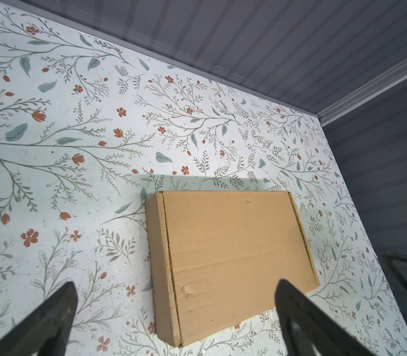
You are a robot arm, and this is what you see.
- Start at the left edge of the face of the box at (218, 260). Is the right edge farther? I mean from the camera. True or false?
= True
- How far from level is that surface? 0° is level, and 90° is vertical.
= 0 degrees
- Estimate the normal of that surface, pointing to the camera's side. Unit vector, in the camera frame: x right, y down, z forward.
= (0.57, -0.36, -0.74)
